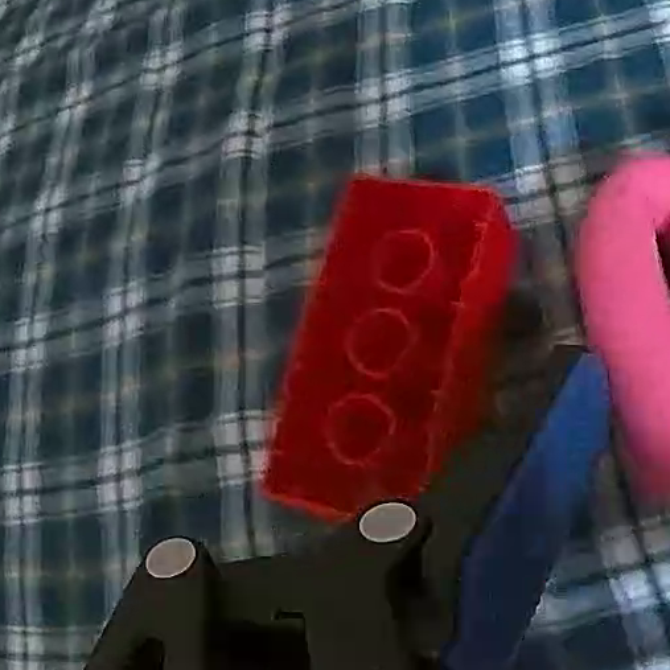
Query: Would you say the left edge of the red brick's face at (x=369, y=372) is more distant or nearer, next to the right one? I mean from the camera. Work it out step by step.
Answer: Normal (right, down, forward): [-0.40, -0.38, -0.83]
Result: more distant
